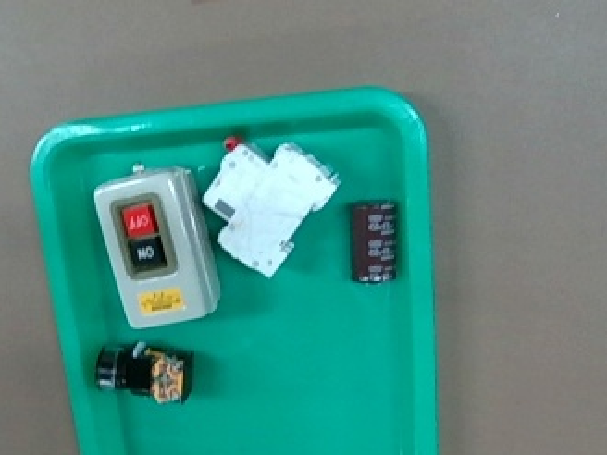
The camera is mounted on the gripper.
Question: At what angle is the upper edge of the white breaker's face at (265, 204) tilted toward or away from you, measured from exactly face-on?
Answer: 7° toward

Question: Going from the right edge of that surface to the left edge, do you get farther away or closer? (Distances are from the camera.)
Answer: farther away

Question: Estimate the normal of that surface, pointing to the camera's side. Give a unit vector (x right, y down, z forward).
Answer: (-0.13, 0.14, -0.98)

